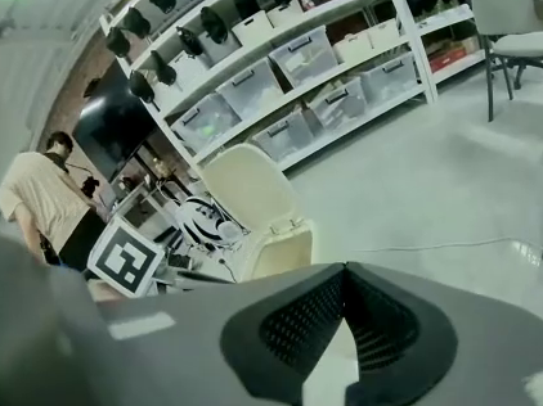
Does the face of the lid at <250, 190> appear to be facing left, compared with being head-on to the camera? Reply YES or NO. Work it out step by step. Normal (right, down, forward): x=-0.21, y=0.68, z=-0.70
Result: YES
